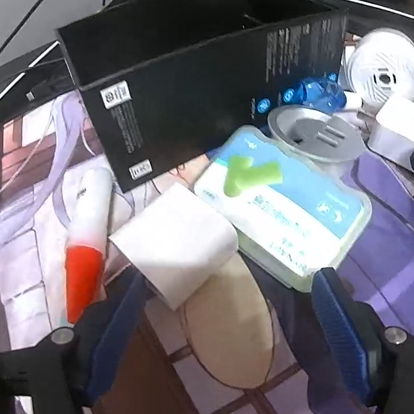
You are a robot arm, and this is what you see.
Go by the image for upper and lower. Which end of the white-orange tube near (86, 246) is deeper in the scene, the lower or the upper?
upper
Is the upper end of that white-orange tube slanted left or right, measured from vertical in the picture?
right
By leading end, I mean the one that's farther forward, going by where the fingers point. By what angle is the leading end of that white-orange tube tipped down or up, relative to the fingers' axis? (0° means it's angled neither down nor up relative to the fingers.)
up by 40°
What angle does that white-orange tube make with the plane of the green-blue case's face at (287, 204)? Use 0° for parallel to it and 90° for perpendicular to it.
8°
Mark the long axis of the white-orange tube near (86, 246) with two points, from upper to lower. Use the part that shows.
(100, 167) and (78, 324)
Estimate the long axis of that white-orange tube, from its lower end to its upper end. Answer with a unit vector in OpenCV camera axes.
x=-0.03, y=-0.85, z=0.52
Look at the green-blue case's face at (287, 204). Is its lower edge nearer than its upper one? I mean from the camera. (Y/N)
Y
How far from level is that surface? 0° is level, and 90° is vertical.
16°
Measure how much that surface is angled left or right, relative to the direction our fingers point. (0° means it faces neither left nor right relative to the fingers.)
left by 14°
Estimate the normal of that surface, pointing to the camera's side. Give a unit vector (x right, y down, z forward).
x=-0.24, y=-0.37, z=-0.90
